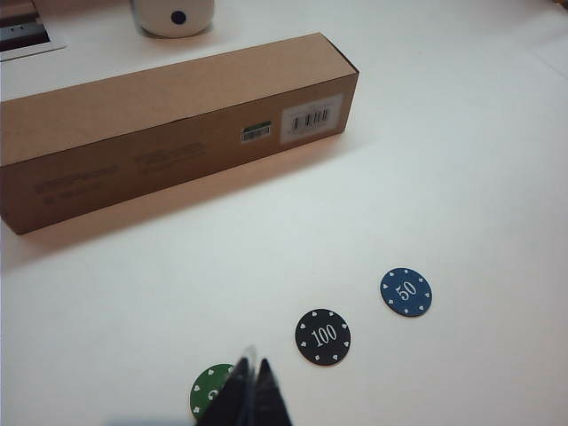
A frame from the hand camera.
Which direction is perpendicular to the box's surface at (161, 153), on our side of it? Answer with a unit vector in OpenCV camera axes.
x=0.46, y=0.73, z=-0.52

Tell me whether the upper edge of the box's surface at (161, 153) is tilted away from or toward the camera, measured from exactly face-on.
toward the camera

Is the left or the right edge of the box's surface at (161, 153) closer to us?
the left edge

